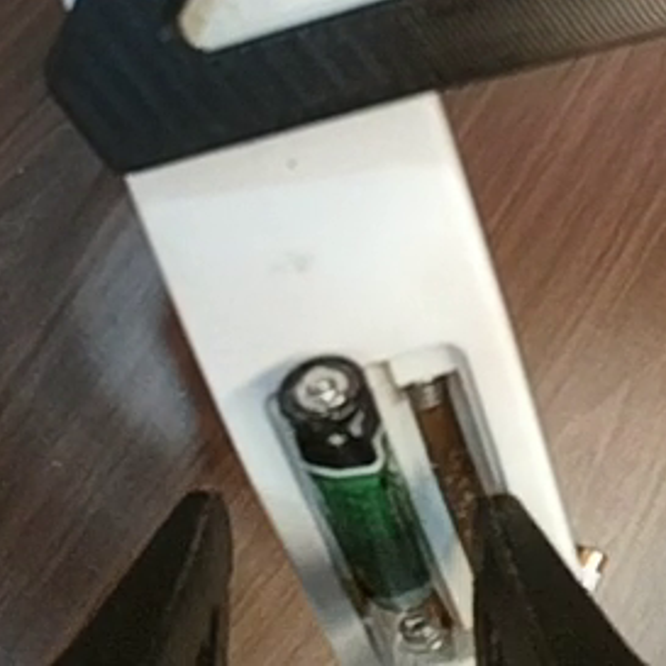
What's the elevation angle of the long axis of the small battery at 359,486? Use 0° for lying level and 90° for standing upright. 35 deg.
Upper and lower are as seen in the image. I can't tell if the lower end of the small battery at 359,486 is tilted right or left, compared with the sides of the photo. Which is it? Right.
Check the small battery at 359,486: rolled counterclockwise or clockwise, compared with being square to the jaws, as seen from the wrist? Counterclockwise.
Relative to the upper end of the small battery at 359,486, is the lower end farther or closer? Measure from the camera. Farther.
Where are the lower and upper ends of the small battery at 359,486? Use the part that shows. 410,611 and 311,361
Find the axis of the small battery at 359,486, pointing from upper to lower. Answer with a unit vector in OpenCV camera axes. [0.30, 0.85, 0.44]
